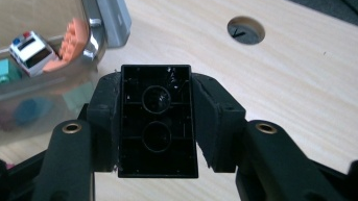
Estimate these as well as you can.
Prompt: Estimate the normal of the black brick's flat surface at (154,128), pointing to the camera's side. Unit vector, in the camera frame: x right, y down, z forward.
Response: [0.13, -0.30, -0.95]

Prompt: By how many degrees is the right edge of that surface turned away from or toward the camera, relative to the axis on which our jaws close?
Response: toward by 3°

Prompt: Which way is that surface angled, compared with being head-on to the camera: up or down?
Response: up

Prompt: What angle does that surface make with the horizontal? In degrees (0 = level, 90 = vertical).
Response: 5°

